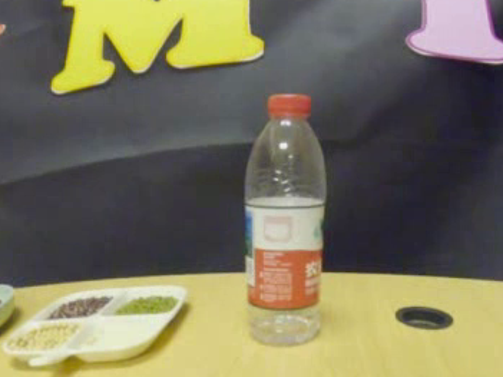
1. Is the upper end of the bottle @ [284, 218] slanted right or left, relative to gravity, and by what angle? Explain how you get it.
Ends: upper [287, 95]; lower [286, 344]
Axis, lower to upper (right, down, forward): (-0.02, -1.00, 0.03)
Up: (-0.02, -1.00, -0.06)
Result: 0 degrees.
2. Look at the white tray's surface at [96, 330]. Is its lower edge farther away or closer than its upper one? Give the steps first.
Normal (right, down, forward): (-0.01, -1.00, -0.08)
Result: Closer.
